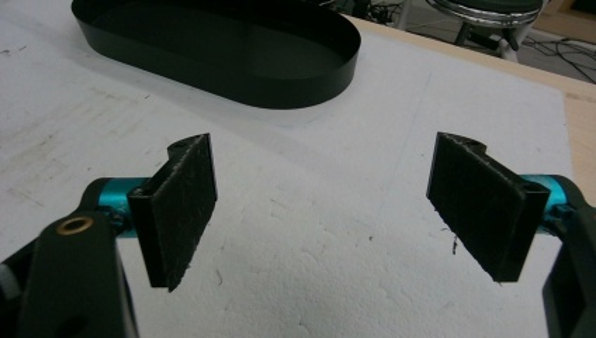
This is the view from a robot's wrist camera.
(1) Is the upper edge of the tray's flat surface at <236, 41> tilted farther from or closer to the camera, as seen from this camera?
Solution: farther
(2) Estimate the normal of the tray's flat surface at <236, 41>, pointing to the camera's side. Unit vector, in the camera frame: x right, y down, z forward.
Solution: x=0.06, y=-0.65, z=-0.76
